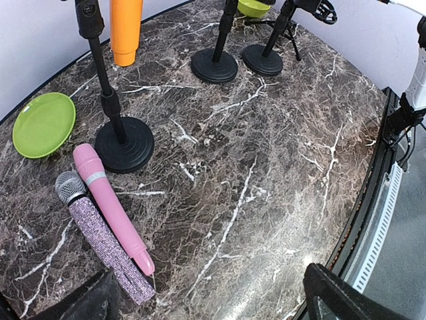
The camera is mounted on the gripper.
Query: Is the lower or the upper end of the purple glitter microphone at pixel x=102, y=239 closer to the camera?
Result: lower
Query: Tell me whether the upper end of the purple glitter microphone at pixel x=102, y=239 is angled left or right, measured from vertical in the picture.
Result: left
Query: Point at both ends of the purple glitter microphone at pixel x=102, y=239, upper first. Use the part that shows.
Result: x=63, y=172 and x=148, y=300
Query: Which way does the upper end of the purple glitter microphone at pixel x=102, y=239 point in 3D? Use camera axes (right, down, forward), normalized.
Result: [-0.62, -0.77, 0.16]
